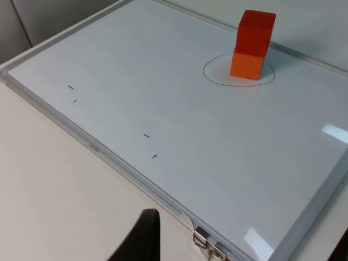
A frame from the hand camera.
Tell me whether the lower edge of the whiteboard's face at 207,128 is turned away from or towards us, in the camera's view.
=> towards
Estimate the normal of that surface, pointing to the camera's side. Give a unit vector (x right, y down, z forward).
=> (-0.06, -0.66, -0.74)
